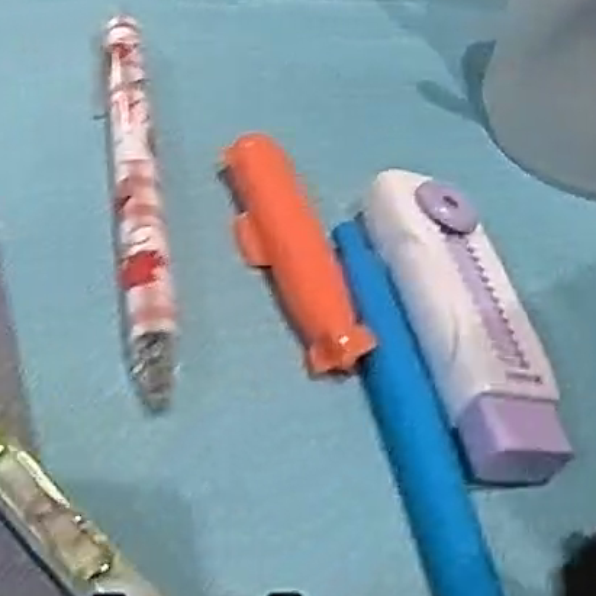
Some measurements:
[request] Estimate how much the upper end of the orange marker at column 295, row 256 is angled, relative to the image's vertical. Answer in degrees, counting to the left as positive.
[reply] 24
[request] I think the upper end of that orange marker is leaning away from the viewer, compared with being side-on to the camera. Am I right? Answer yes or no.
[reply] Yes
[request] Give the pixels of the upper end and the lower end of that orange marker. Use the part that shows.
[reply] column 241, row 135 and column 347, row 378
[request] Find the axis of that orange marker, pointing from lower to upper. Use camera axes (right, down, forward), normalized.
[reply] (-0.32, -0.77, 0.55)
